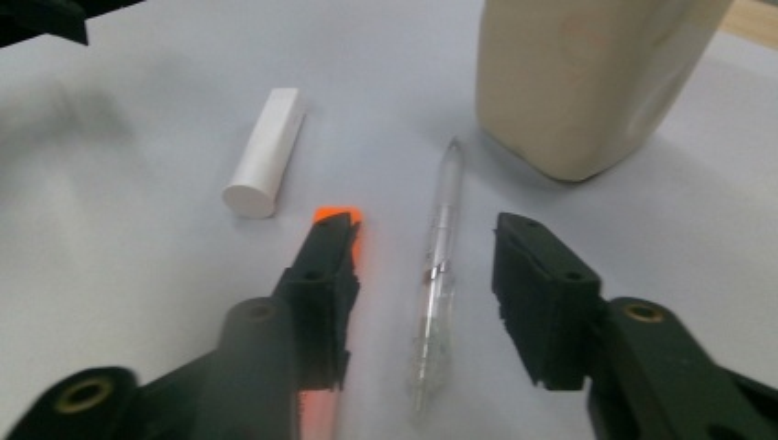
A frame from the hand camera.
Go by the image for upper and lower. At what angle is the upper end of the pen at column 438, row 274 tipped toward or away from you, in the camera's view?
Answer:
away from me by 32°
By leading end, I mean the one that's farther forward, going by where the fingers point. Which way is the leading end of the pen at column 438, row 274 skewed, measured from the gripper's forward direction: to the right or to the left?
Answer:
to the right
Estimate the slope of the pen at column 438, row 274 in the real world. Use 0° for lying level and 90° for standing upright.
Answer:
0°
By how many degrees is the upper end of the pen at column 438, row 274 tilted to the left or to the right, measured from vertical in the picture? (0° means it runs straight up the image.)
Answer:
to the right by 5°
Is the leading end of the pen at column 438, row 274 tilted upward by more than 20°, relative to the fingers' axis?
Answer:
yes
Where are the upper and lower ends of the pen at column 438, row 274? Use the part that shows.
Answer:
column 450, row 138 and column 425, row 422
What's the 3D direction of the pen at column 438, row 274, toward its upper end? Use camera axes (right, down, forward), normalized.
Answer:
[0.15, -0.81, 0.57]
